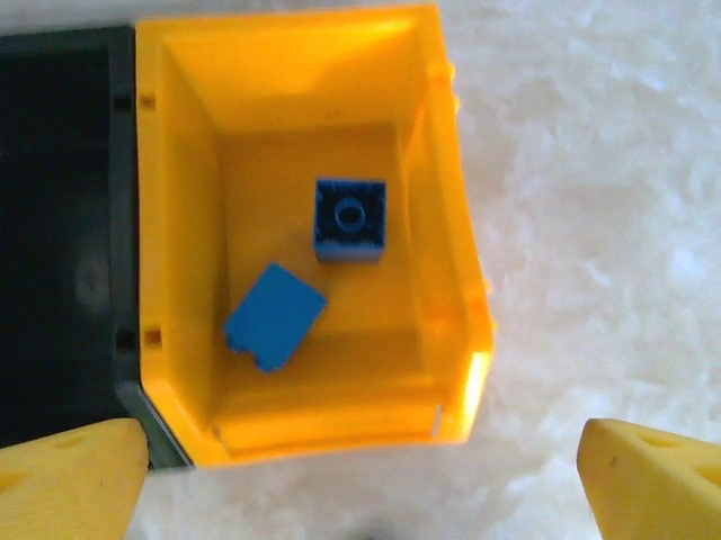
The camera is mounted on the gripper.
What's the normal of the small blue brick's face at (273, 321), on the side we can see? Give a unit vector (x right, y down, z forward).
(0.04, -0.17, -0.98)
